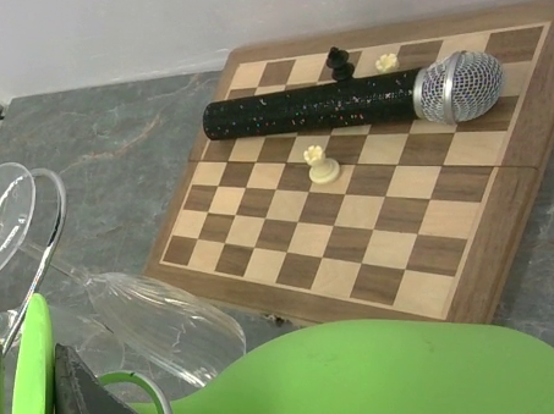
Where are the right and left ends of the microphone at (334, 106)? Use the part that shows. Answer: (502, 82) and (203, 124)
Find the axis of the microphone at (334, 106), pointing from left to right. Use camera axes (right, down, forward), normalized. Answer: [0.87, 0.04, -0.48]
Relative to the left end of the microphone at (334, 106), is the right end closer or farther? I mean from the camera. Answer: Closer.
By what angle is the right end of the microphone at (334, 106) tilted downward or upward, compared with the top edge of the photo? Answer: 8° upward.
